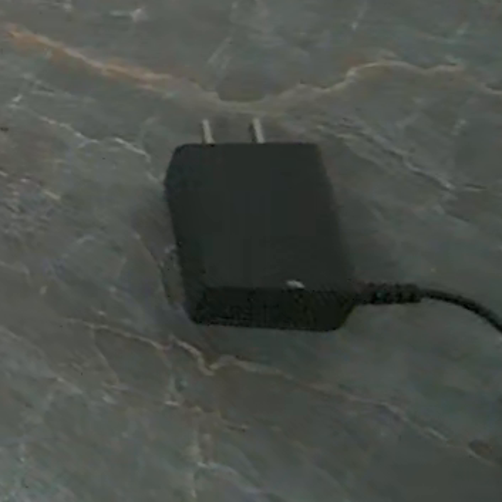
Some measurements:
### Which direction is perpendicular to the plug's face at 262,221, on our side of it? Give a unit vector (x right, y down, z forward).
[0.18, -0.48, -0.86]

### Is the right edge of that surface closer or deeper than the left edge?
Deeper.

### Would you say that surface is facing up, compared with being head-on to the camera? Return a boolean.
True

